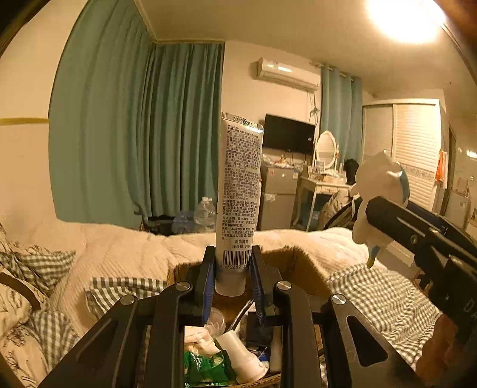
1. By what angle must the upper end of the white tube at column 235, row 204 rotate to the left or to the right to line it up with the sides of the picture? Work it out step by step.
Ends: upper column 240, row 112; lower column 230, row 296
Result: turn it left by 3 deg
